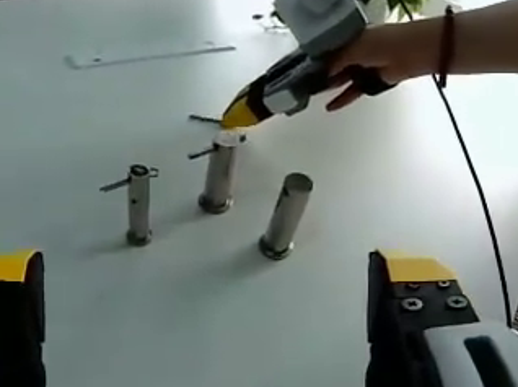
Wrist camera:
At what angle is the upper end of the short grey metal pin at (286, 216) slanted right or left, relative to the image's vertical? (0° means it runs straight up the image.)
Right by 21°

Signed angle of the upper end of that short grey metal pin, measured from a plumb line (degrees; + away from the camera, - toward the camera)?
2

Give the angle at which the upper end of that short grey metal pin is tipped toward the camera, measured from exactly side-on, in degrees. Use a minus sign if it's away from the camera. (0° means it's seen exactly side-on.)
42

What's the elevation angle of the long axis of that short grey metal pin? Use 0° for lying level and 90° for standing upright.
88°

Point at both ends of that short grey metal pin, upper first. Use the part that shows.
(302, 174) and (270, 258)

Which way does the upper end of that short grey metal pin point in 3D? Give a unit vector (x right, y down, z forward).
[0.21, -0.75, -0.63]

